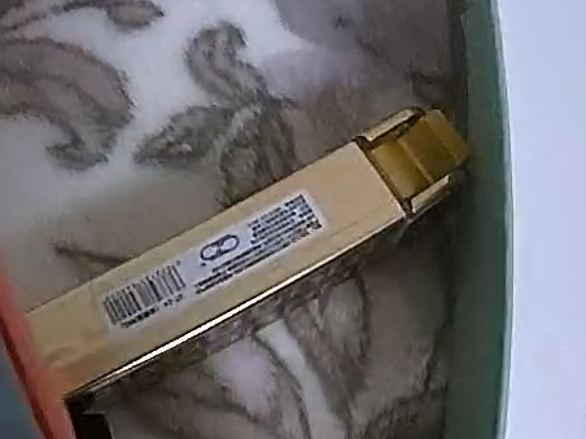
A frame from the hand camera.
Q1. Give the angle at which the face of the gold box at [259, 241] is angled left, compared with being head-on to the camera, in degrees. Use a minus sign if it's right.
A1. -7

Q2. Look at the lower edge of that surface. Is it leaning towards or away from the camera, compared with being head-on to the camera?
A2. Towards

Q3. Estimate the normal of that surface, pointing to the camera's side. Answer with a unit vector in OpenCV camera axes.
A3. [0.15, -0.28, -0.95]

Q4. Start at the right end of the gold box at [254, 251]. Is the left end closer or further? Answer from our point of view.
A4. Closer

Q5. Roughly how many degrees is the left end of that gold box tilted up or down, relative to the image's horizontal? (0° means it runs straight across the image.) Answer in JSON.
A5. {"direction": "down", "degrees": 30}

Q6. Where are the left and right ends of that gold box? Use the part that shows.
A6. [43, 365] and [458, 129]

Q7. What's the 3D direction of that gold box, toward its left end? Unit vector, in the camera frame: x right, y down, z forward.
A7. [-0.83, 0.47, -0.29]

